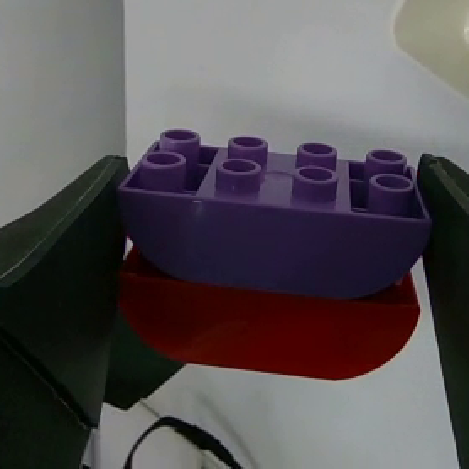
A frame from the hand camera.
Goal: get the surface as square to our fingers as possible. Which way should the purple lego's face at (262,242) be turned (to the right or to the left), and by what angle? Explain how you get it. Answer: Normal (right, down, forward): x=-0.13, y=0.48, z=-0.87
Fingers: x=0.03, y=-0.89, z=0.46
Result: turn it 5° to the right
